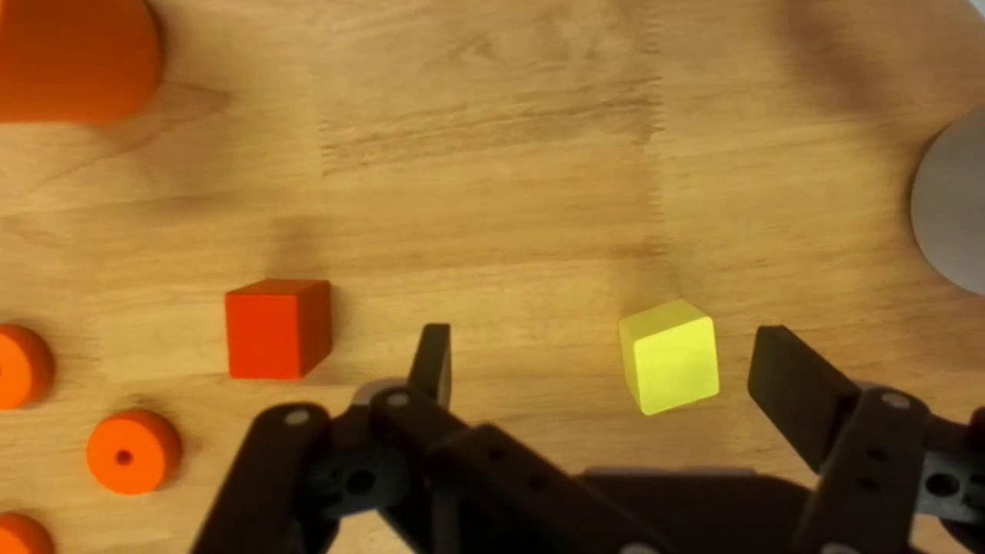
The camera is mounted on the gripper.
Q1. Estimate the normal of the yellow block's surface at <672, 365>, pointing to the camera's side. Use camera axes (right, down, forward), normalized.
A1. (-0.06, 0.19, -0.98)

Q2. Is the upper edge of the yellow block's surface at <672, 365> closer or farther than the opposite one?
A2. closer

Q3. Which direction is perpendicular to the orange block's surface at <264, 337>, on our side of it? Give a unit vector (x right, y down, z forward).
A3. (-0.06, 0.18, -0.98)

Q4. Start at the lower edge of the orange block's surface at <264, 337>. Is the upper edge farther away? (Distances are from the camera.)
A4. no

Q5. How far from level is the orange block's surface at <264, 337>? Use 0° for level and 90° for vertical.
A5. 1°

